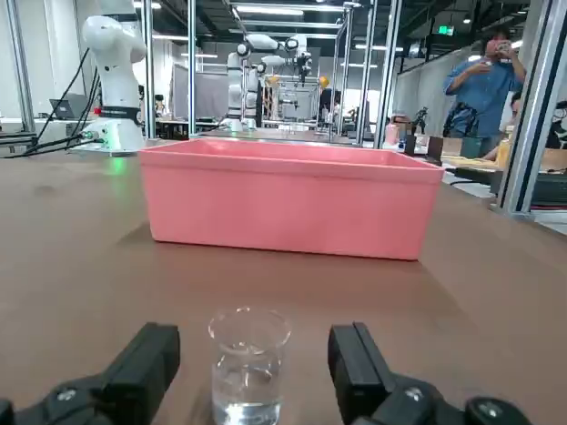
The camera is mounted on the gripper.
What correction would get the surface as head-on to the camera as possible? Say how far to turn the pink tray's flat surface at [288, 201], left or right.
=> turn it right by 3°
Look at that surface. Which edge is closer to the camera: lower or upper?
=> the upper edge
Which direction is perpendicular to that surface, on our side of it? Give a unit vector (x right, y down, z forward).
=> x=-0.06, y=0.34, z=-0.94
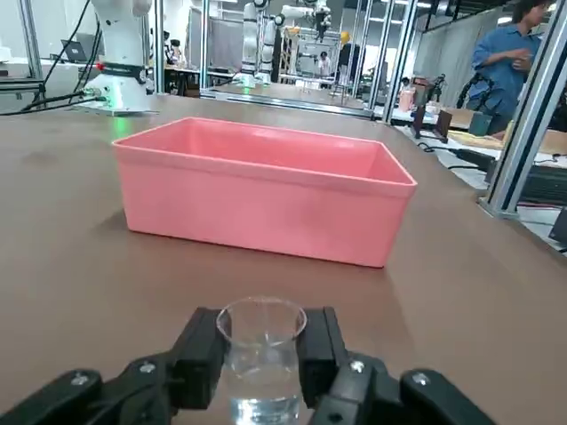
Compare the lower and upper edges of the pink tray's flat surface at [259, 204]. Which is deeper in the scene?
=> the lower edge
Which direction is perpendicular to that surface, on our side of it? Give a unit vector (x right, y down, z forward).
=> x=-0.11, y=0.46, z=-0.88
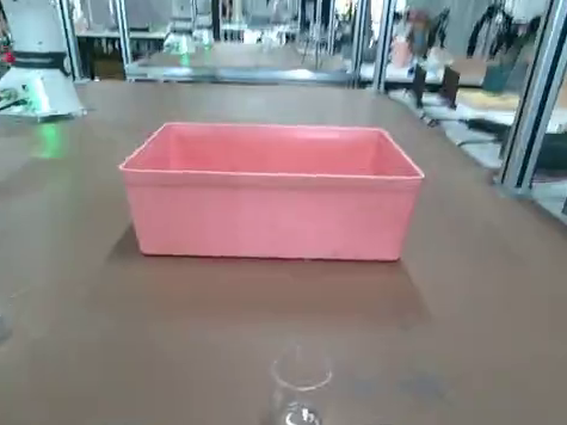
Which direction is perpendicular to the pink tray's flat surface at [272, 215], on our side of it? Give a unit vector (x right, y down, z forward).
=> x=0.01, y=0.45, z=-0.89
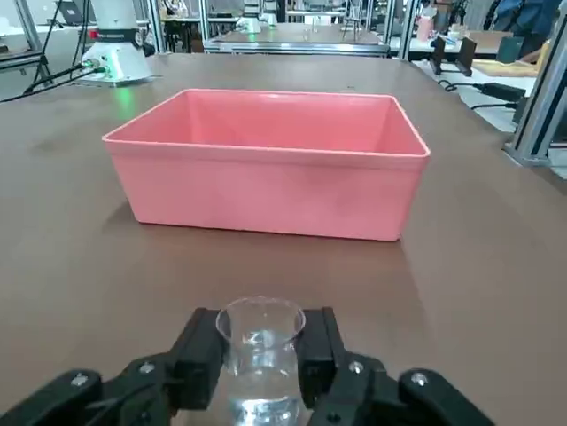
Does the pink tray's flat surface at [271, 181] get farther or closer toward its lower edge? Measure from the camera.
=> farther
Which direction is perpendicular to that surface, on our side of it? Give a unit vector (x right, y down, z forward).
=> x=-0.12, y=0.60, z=-0.79
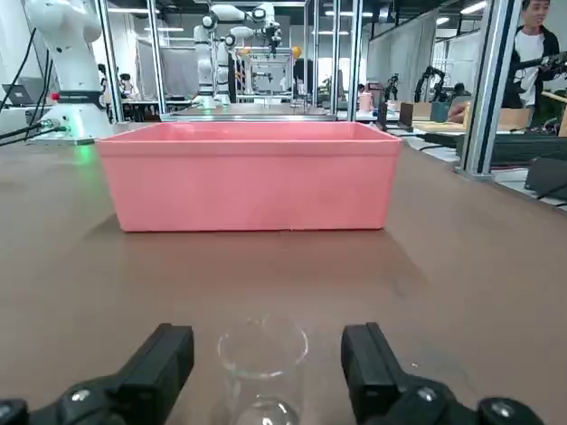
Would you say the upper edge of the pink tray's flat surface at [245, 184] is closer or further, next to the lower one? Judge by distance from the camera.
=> closer
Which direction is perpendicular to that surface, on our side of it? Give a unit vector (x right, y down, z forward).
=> x=0.01, y=0.41, z=-0.91
